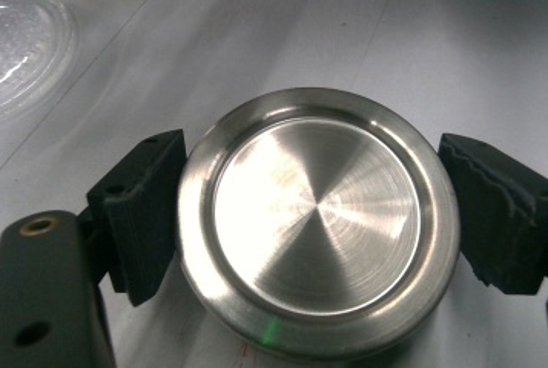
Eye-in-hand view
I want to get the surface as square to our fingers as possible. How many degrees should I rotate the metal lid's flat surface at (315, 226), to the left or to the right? Turn it 1° left
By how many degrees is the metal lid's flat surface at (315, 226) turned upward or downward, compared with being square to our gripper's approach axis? 39° up
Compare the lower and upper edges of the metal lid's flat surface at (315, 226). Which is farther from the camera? Upper
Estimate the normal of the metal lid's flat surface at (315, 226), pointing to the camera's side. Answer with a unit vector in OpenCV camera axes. [-0.03, -0.36, -0.93]
